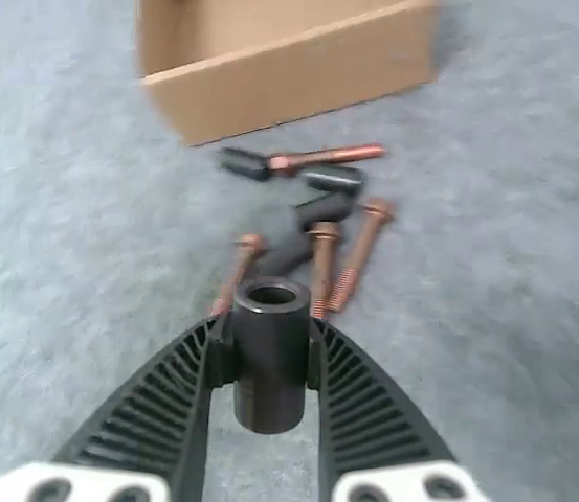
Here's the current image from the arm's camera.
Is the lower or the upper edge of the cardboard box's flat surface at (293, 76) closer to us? Upper
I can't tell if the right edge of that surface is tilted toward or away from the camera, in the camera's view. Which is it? Away
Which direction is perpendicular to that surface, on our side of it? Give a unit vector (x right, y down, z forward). x=0.13, y=0.87, z=-0.47
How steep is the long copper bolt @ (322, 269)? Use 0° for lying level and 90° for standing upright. 6 degrees
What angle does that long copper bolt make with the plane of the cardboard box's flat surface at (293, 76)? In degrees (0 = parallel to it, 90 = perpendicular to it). 73 degrees
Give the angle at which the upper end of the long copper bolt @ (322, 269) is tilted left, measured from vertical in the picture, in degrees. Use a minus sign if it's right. -5
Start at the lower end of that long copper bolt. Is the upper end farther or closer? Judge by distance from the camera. Farther
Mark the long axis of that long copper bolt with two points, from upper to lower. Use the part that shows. (326, 221) and (318, 318)
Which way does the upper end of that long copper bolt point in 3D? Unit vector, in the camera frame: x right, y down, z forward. x=0.11, y=-0.94, z=0.32
